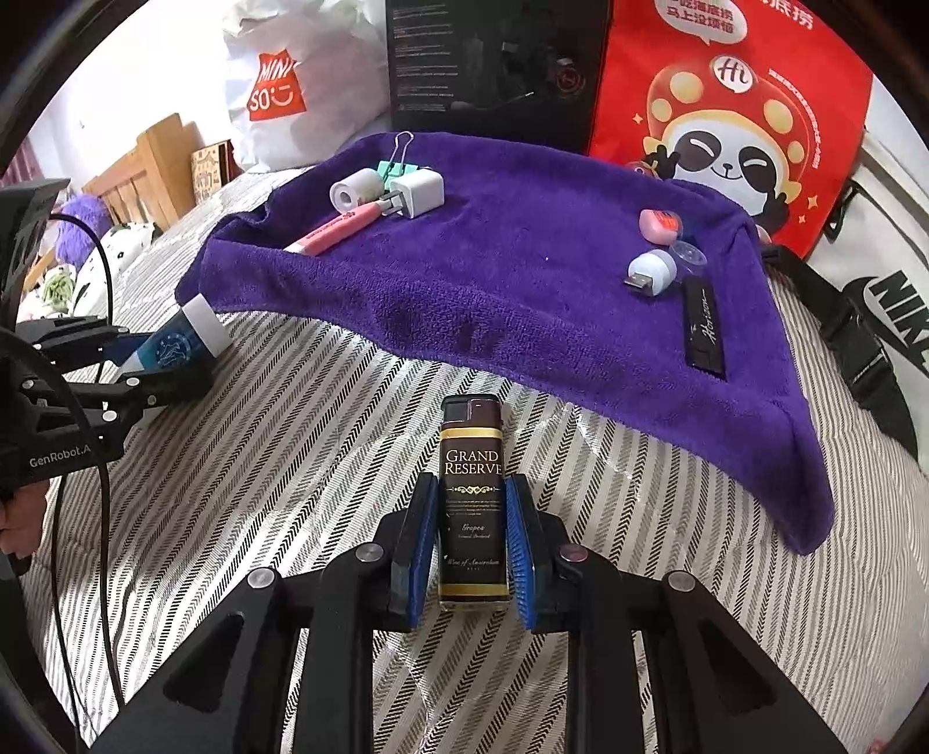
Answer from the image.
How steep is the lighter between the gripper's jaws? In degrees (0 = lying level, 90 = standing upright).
4°
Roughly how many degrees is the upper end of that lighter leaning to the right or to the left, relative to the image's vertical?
left by 1°
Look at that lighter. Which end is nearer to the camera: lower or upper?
lower
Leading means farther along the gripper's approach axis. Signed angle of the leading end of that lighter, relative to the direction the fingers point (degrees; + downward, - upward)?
-45
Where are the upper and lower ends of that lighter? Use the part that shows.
(468, 394) and (473, 606)
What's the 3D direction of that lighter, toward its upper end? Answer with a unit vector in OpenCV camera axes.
(-0.01, -0.84, 0.54)
